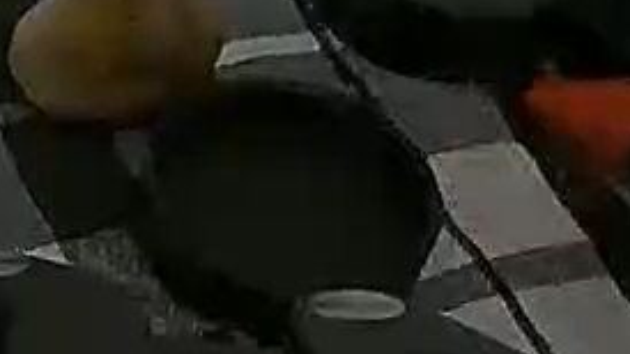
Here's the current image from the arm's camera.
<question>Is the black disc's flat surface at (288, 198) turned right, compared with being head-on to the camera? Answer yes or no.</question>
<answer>Yes.</answer>
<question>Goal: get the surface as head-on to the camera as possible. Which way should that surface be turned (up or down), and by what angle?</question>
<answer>Turn it down by 43°.</answer>
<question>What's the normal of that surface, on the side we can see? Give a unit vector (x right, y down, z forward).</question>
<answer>[0.27, -0.67, -0.70]</answer>
